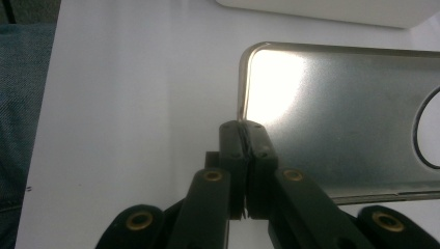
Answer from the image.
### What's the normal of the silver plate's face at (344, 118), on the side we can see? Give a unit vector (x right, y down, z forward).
(0.06, 0.20, -0.98)

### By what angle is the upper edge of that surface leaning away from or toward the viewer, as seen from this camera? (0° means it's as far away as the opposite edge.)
12 degrees toward the viewer

